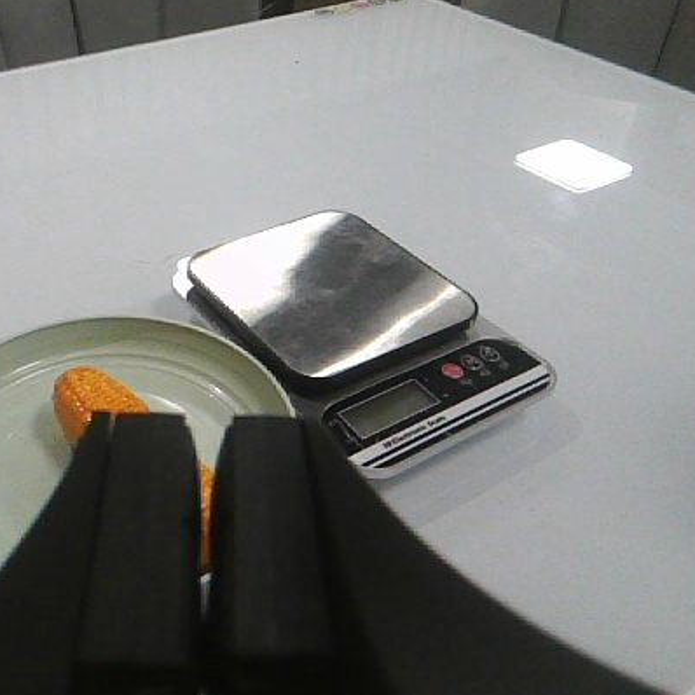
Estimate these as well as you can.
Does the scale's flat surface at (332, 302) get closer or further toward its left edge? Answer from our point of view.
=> Closer.
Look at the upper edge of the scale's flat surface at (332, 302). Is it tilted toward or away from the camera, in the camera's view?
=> Away.
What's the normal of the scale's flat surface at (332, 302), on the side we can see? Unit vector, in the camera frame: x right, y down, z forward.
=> x=0.12, y=-0.77, z=-0.63
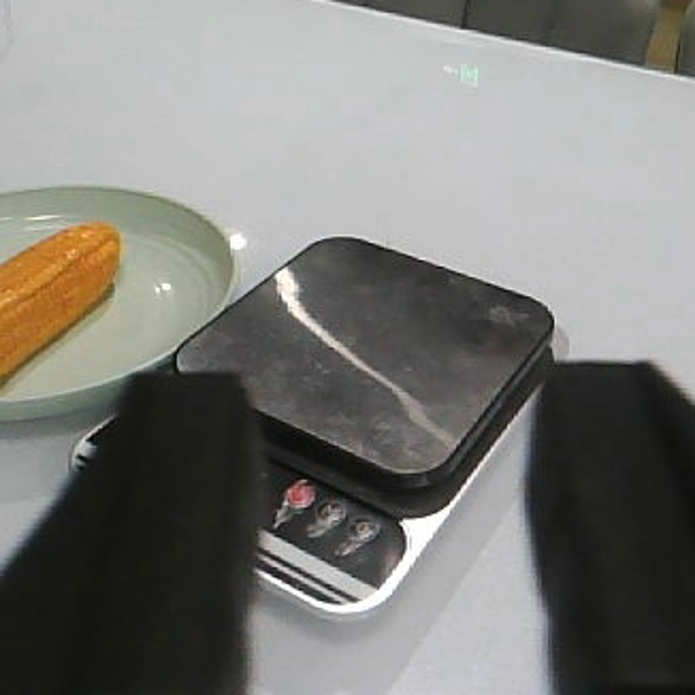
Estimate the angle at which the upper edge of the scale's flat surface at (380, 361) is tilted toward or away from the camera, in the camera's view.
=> 53 deg away.
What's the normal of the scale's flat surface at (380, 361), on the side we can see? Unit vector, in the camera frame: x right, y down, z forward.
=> x=0.01, y=-0.81, z=-0.59
